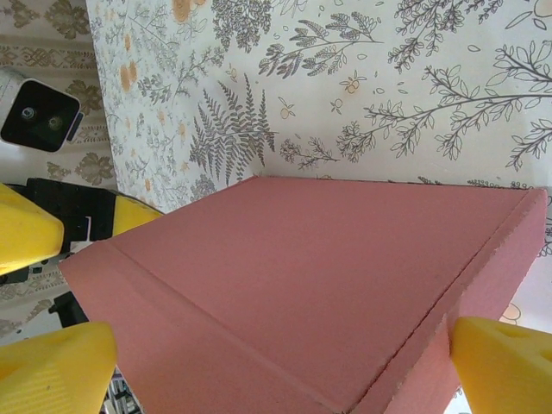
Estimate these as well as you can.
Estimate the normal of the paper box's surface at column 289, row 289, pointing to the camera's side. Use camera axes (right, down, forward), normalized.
(-0.20, -0.92, -0.33)
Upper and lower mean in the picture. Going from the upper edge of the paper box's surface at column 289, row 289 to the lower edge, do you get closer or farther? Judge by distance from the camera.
closer
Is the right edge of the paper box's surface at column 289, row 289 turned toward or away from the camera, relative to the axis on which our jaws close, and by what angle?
toward the camera by 11 degrees
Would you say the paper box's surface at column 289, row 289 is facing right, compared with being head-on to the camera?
no
